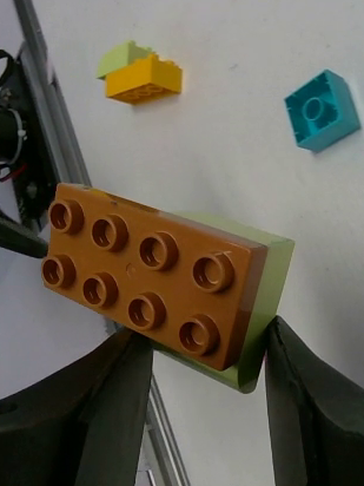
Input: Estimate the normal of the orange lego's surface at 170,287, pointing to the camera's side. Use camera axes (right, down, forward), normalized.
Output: x=-0.55, y=0.01, z=-0.84
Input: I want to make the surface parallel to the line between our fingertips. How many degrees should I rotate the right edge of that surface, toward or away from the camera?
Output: turn it 27° away from the camera
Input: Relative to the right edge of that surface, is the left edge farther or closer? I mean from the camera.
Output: farther
